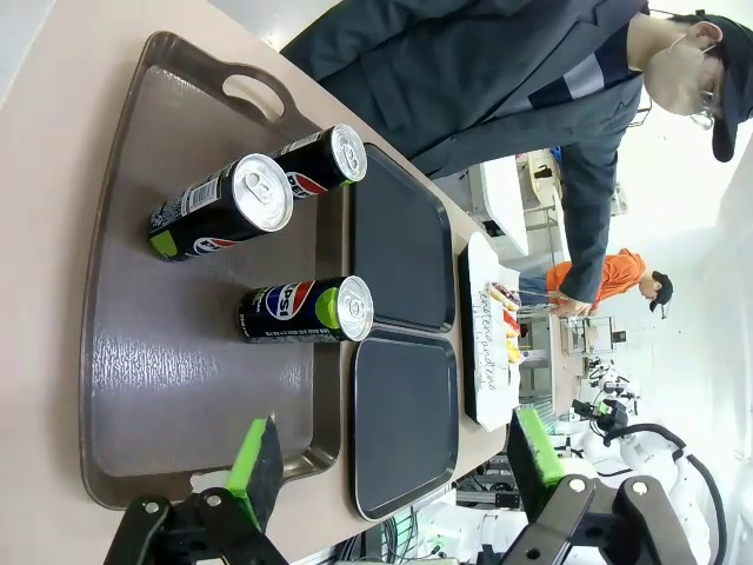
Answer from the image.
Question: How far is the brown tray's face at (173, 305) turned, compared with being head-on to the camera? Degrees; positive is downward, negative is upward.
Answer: -6

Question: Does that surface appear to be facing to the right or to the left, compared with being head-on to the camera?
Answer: right

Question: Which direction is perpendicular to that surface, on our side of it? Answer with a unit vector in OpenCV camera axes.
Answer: [0.84, -0.13, -0.53]

